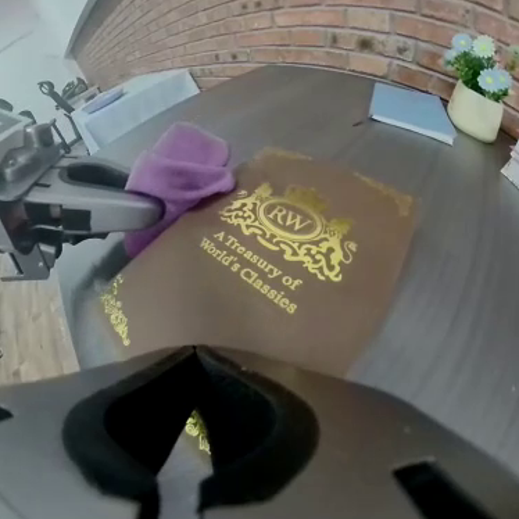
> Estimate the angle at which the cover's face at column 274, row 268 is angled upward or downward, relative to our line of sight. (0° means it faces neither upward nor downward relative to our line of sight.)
27° upward
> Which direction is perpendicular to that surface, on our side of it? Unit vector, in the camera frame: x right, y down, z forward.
x=-0.03, y=-0.49, z=-0.87
